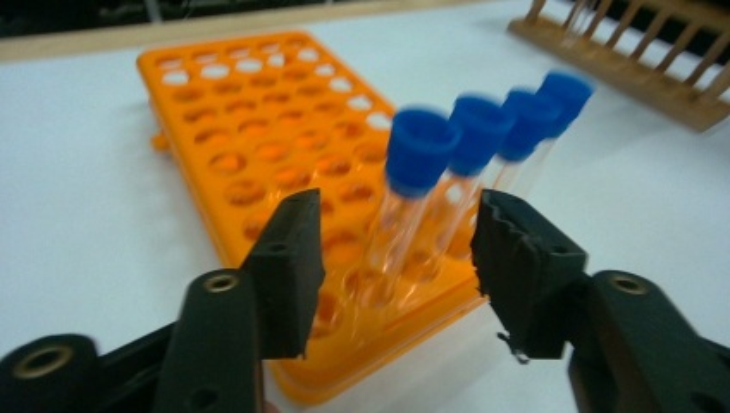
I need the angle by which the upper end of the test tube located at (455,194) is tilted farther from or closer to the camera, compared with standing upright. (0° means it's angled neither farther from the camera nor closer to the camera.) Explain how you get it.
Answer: Ends: upper (492,100); lower (419,283)
Axis, lower to upper (right, down, forward): [0.06, -0.60, -0.80]
Up: [0.11, -0.68, -0.73]
Result: 7 degrees closer
